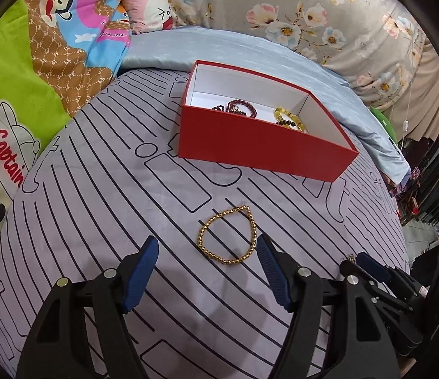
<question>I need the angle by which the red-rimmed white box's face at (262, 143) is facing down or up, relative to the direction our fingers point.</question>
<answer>41° down.</answer>
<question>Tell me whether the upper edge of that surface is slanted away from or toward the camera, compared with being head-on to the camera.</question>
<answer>Toward.</answer>
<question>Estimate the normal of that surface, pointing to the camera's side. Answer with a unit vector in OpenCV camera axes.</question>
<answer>(0.01, 0.83, -0.55)</answer>
